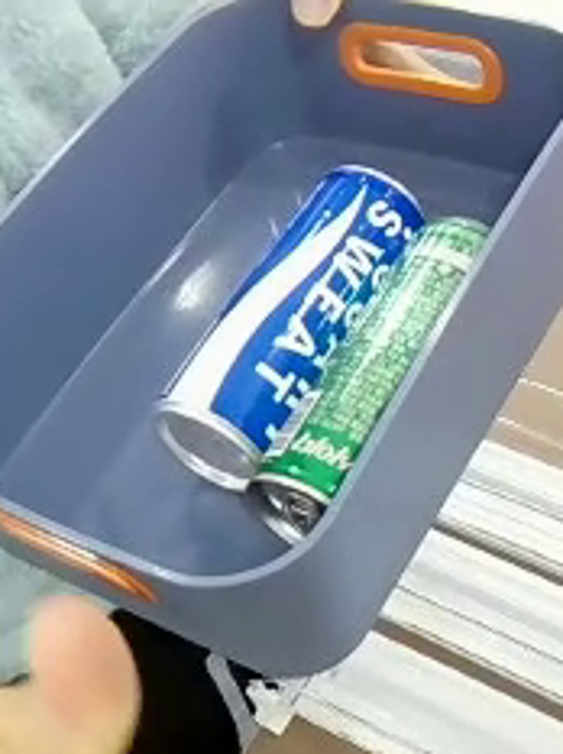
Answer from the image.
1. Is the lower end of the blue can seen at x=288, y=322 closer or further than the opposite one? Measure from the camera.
closer
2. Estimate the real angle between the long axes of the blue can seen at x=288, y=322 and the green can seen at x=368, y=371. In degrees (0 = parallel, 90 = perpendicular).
2°
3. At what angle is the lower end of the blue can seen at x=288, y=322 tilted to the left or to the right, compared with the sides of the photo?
34° to the left
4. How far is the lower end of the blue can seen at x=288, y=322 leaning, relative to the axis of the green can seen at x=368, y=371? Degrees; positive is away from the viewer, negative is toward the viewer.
2
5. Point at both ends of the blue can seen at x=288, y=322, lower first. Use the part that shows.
x=190, y=470 and x=388, y=176
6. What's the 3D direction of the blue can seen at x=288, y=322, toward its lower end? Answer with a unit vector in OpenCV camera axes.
x=-0.50, y=0.77, z=-0.40
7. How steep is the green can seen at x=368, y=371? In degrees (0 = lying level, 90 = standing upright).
1°
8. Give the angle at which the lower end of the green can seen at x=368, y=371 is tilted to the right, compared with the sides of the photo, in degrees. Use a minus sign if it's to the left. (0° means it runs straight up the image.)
-33
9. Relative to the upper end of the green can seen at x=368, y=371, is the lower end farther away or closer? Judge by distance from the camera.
closer
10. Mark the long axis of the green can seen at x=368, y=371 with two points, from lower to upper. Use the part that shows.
x=267, y=528 and x=470, y=216
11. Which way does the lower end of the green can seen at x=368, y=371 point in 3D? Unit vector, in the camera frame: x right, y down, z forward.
x=-0.50, y=0.75, z=-0.43
